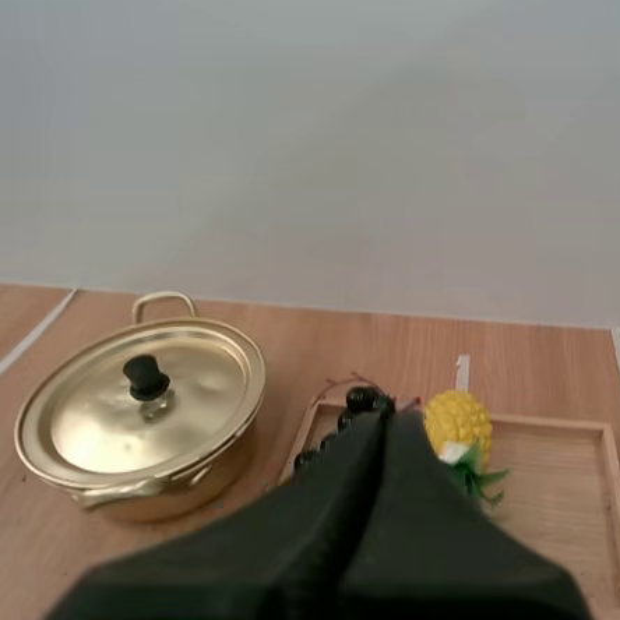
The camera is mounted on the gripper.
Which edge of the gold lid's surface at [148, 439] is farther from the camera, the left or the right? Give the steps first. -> Normal (right, down, forward): (-0.12, -0.80, -0.59)
Result: The left edge
